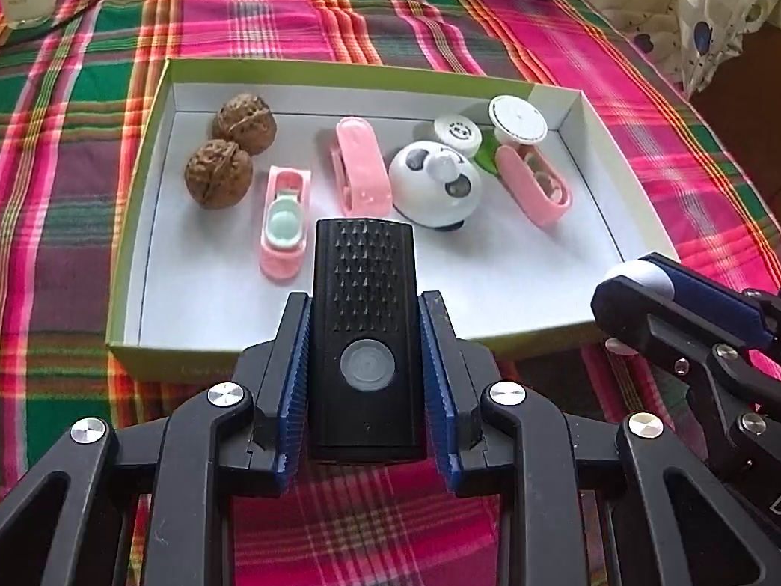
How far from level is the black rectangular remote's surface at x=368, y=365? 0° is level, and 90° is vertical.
10°
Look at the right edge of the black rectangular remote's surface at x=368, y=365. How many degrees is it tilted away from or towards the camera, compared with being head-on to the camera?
Away from the camera by 6°
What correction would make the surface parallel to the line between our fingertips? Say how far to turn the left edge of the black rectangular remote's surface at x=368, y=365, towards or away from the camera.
Turn it away from the camera by 5°
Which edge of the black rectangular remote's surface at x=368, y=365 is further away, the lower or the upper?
The upper edge
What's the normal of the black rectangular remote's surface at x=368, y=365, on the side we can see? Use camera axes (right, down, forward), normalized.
[0.15, -0.33, -0.93]
